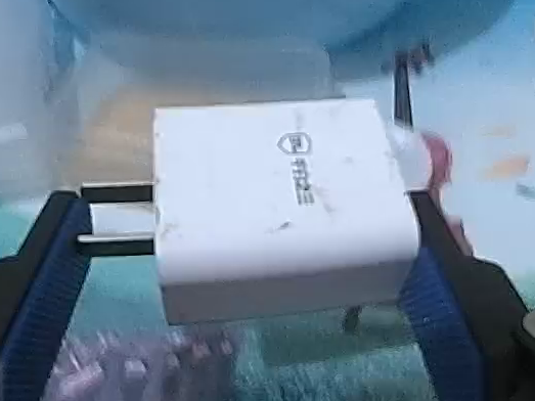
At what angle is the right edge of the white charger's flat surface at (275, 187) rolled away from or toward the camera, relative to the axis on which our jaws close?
2° toward.
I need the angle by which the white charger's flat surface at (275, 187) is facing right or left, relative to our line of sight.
1° right.
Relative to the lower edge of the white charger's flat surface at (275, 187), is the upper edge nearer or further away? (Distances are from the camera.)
Further away.
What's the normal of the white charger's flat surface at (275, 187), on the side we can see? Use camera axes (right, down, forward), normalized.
x=0.01, y=-0.52, z=-0.85
